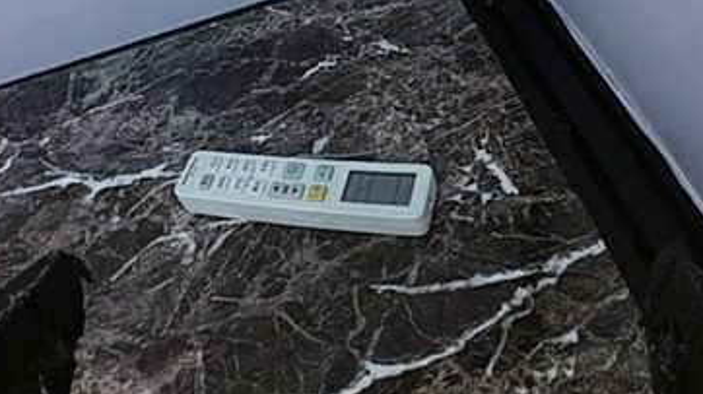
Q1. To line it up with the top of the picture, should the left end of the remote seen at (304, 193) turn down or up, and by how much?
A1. Turn it 5 degrees down.

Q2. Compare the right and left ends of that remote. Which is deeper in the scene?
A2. The left end.

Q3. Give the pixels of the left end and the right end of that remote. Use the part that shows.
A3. (176, 180) and (433, 201)

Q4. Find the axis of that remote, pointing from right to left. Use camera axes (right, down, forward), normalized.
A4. x=-0.95, y=-0.06, z=0.31

